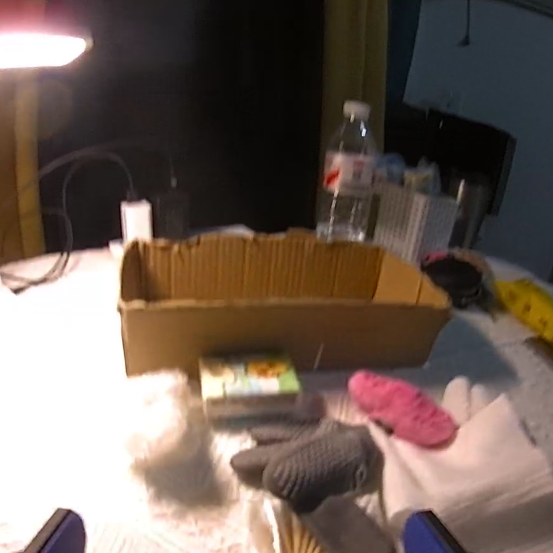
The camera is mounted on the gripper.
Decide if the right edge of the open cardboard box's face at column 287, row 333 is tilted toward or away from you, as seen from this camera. Away from me
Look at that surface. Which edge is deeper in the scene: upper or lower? The lower edge
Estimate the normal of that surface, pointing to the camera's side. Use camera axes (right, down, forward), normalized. (0.21, 0.55, -0.81)
